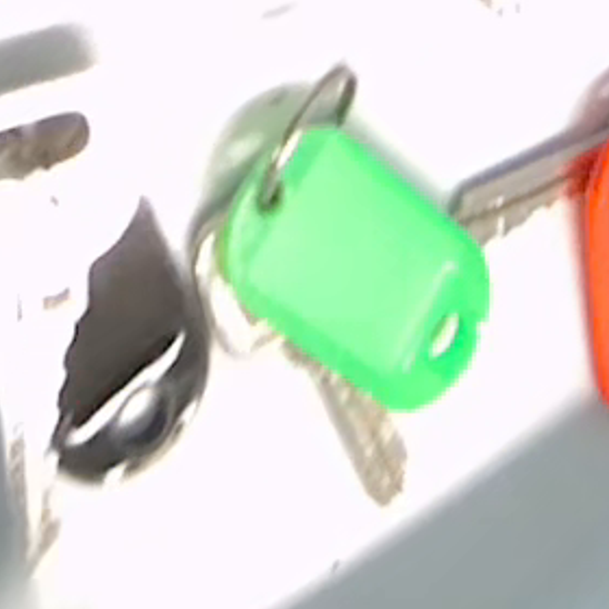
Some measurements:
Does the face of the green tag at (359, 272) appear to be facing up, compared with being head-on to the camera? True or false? false
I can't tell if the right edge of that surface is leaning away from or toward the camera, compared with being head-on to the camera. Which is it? away
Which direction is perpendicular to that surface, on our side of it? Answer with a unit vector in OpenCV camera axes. [0.50, 0.46, -0.73]
